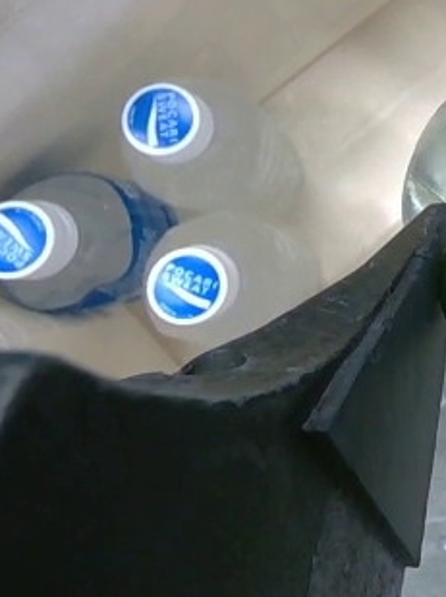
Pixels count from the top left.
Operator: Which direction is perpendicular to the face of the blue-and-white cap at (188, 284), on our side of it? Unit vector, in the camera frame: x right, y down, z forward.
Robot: (-0.21, 0.02, -0.98)
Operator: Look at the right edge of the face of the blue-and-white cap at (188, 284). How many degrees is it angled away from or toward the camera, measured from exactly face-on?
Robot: 14° toward
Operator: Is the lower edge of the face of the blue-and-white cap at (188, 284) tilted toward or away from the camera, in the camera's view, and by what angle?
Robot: 0°
